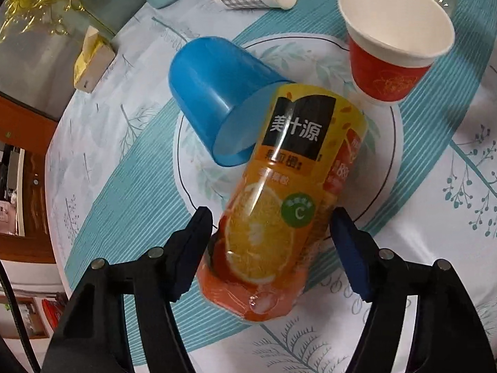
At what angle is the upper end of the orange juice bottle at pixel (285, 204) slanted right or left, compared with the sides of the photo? right by 21 degrees
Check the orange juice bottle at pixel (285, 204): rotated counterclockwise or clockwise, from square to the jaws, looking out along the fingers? clockwise
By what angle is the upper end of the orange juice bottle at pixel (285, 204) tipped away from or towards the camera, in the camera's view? towards by 5 degrees
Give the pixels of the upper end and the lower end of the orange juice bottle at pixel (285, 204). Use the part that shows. (325, 89) and (238, 316)
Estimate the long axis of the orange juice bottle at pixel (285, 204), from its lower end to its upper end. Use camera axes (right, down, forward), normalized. [0.36, -0.93, -0.05]
